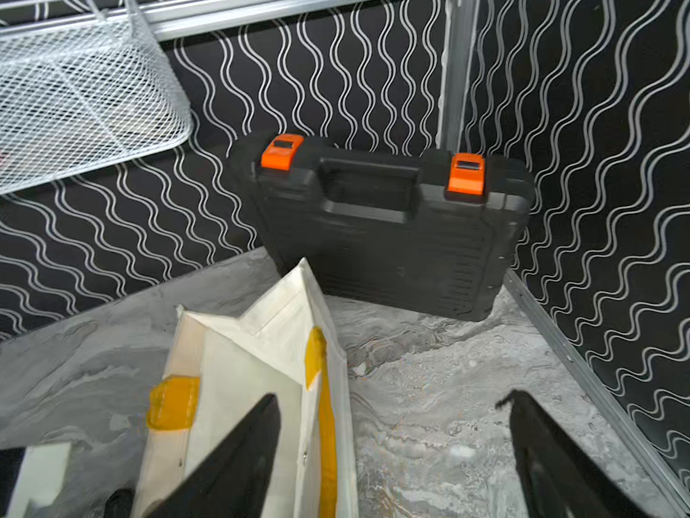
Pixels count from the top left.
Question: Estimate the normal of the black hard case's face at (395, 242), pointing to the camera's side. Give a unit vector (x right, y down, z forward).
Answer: x=-0.29, y=0.78, z=-0.56

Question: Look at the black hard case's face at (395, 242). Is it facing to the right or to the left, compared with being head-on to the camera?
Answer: to the left

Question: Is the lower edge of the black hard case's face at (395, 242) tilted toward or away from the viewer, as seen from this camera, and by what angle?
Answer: 50 deg away from the viewer

